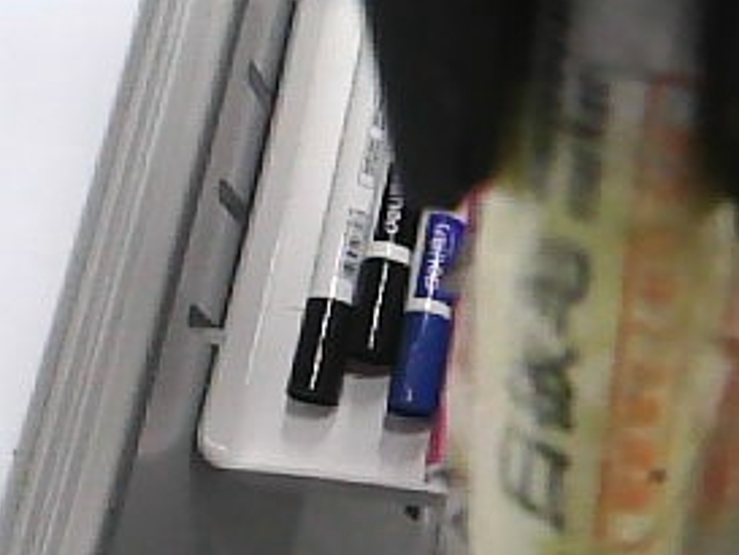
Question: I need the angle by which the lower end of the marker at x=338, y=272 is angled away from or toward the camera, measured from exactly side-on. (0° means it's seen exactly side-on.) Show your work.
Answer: Ends: lower x=310, y=403; upper x=365, y=141
Axis, upper to lower (right, down, forward): (-0.19, 0.93, -0.32)
Result: 19 degrees toward

